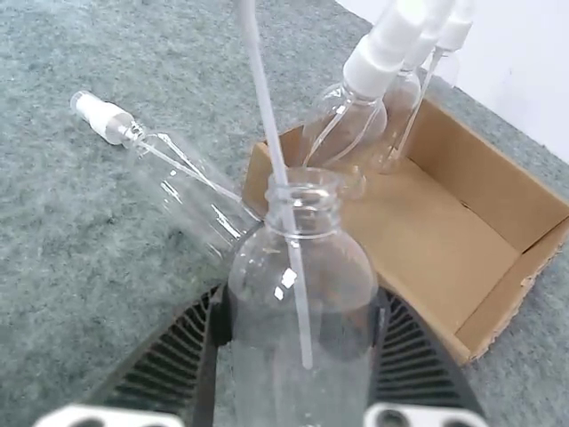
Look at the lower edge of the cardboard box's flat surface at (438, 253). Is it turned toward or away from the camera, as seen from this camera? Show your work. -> Normal (right, down, forward): x=0.22, y=-0.57, z=-0.79
Result: Toward the camera.
